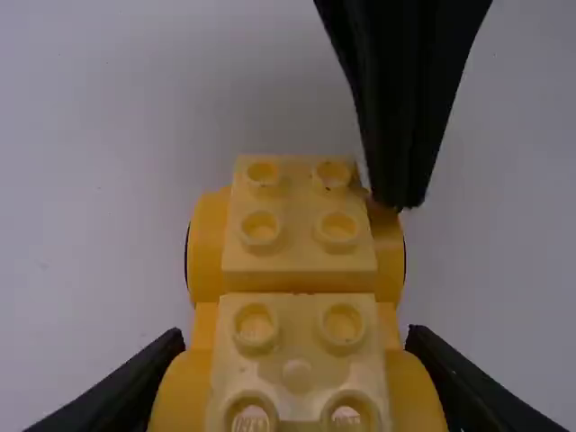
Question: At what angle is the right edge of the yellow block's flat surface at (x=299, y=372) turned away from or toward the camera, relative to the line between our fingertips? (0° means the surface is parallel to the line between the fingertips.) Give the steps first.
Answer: Normal (right, down, forward): [0.02, -0.63, -0.78]
Line between the fingertips: [1.00, -0.01, -0.03]
Result: Away by 3 degrees.

